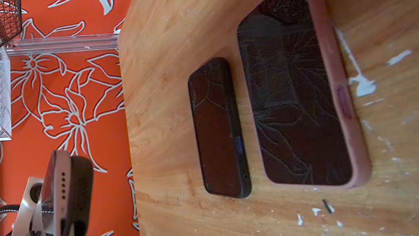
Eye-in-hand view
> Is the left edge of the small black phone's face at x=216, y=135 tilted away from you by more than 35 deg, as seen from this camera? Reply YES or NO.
YES
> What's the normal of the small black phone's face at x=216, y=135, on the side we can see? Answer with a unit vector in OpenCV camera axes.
[-0.84, 0.07, -0.54]
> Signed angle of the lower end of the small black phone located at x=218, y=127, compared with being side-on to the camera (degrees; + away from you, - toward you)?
-4
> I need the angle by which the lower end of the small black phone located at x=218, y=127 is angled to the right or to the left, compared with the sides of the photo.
8 deg right
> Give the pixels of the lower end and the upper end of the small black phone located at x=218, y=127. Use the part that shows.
x=228, y=198 and x=208, y=59
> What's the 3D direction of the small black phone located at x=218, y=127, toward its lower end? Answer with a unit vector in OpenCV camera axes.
[0.13, 0.99, -0.09]
